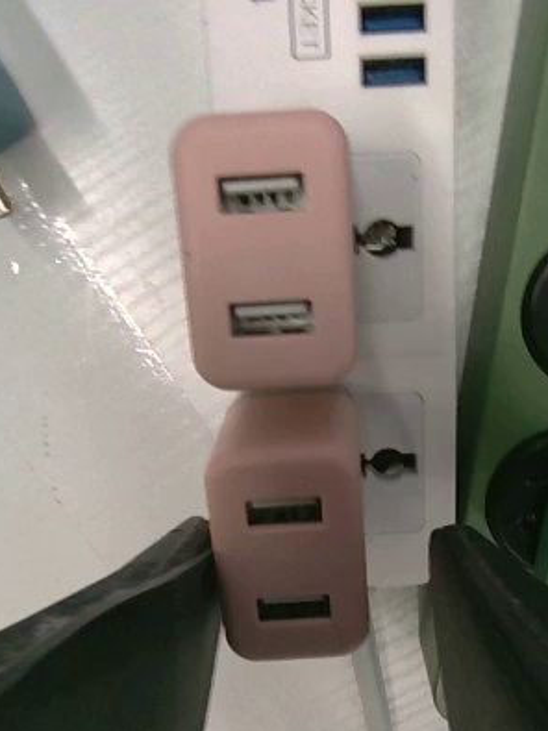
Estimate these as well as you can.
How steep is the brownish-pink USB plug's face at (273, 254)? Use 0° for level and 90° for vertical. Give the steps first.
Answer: Normal (right, down, forward): (-0.06, 0.21, -0.97)
Up: (-0.09, 0.22, -0.97)
Result: 2°
